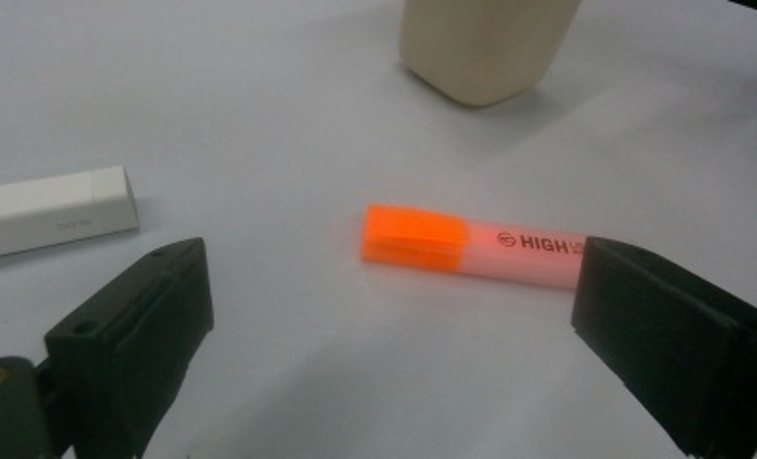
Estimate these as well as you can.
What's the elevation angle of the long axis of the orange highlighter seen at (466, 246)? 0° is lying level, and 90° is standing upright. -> 0°
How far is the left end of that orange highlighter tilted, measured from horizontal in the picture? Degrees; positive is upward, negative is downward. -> 7
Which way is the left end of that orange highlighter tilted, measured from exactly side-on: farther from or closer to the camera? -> closer to the camera
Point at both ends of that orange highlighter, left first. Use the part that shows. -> (364, 233) and (582, 261)
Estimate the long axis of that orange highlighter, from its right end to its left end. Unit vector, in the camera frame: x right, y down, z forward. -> [-0.99, -0.13, -0.07]
